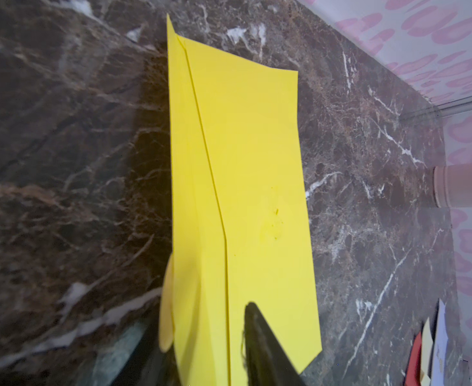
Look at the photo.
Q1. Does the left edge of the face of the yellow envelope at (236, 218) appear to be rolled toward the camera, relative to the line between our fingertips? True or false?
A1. true

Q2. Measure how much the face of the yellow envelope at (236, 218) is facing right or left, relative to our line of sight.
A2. right by 44°

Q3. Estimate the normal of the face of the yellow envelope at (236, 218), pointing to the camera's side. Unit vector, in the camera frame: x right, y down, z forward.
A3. (0.69, -0.07, -0.72)

